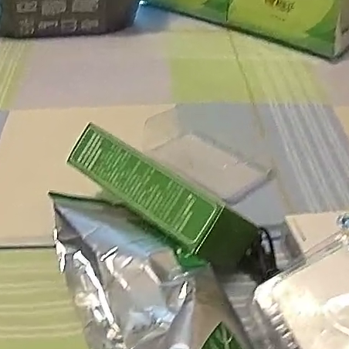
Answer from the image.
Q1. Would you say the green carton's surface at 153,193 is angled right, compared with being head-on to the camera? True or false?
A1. false

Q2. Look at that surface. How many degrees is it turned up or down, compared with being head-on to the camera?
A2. up by 20°

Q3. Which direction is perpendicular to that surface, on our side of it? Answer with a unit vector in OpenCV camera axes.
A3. (-0.45, -0.33, -0.83)

